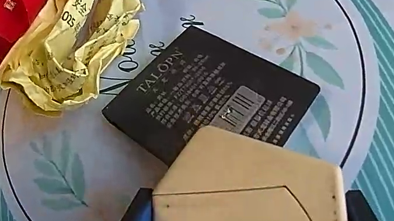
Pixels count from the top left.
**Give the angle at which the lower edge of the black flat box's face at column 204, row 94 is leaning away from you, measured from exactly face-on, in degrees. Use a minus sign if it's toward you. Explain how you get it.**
Normal (right, down, forward): (-0.25, -0.45, -0.86)
Result: -30

